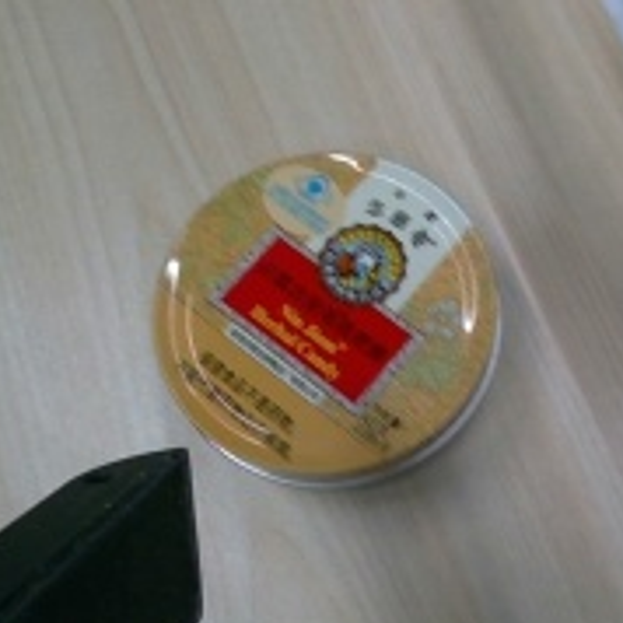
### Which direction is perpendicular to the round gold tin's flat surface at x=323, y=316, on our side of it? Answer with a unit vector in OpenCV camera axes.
(-0.19, -0.37, -0.91)

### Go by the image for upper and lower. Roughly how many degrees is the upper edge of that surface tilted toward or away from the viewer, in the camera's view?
22° away from the viewer.

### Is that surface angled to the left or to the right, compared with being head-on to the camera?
To the left.

